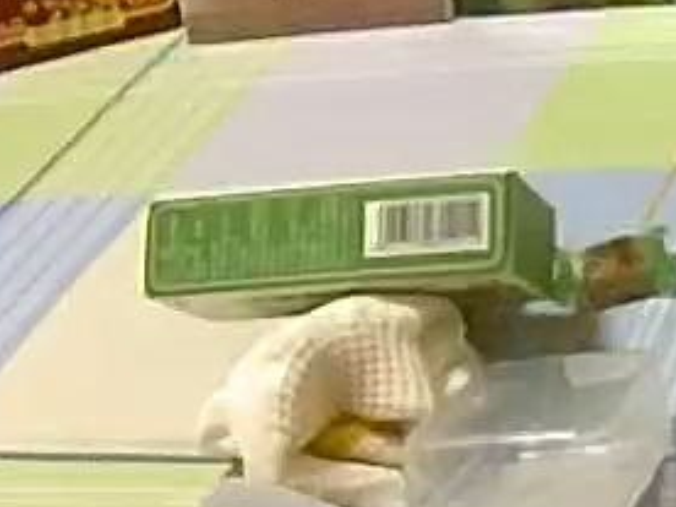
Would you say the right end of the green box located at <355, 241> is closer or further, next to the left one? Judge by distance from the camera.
Closer.
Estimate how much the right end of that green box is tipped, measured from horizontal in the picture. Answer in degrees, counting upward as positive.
3
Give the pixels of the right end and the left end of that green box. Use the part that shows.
<569, 233> and <143, 254>
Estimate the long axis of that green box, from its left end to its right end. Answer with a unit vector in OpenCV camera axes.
[0.95, -0.03, -0.31]
